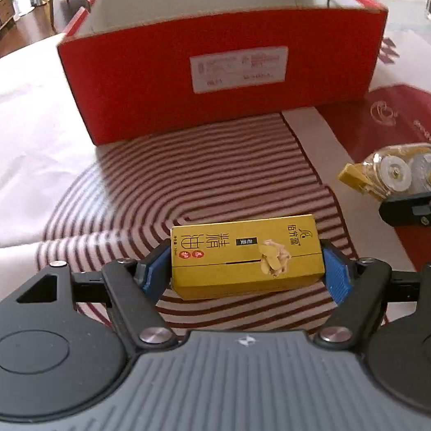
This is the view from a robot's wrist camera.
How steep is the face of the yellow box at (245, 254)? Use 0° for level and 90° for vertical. 9°.
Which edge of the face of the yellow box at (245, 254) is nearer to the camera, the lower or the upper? The lower edge.
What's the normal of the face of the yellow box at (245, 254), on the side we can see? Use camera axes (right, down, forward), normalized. (-0.05, -0.41, -0.91)
